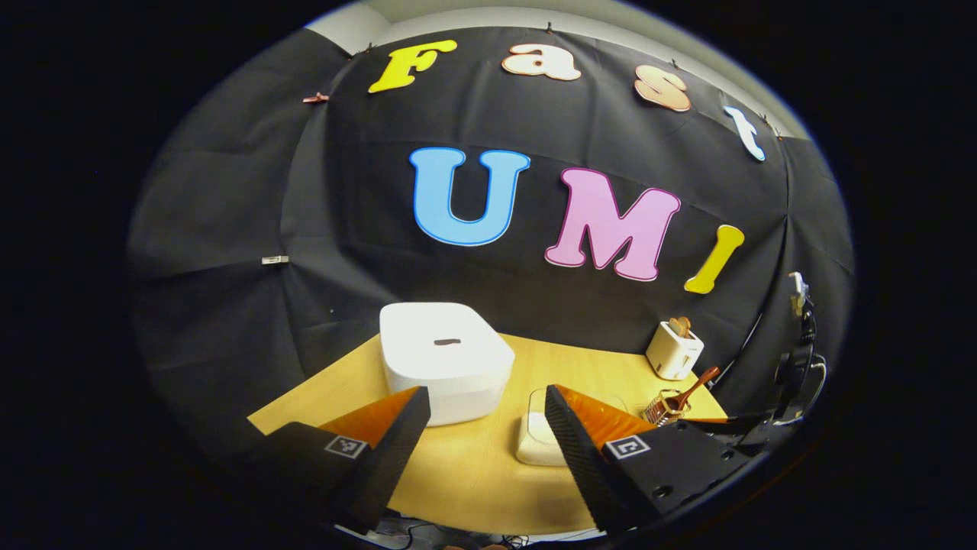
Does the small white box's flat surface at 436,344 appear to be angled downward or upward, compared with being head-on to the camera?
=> up
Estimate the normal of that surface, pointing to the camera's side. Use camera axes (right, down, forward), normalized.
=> x=0.15, y=-0.97, z=-0.21
